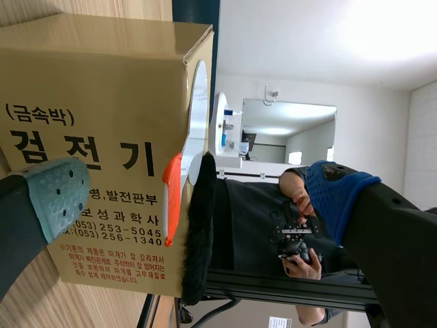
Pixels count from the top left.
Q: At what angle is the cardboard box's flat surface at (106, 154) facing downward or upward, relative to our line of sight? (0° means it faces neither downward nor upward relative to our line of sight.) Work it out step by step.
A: Normal (right, down, forward): [-0.11, 0.55, -0.83]
Result: down by 35°
